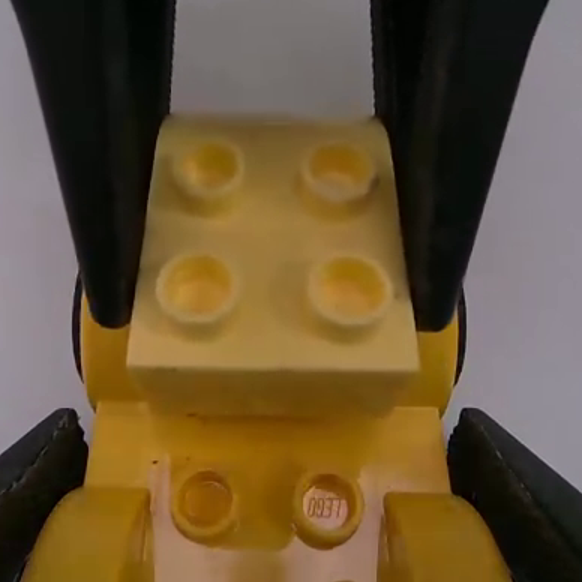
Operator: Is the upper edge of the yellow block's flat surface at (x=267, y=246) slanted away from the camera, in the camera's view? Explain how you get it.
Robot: Normal (right, down, forward): [0.04, -0.34, -0.94]
Result: yep
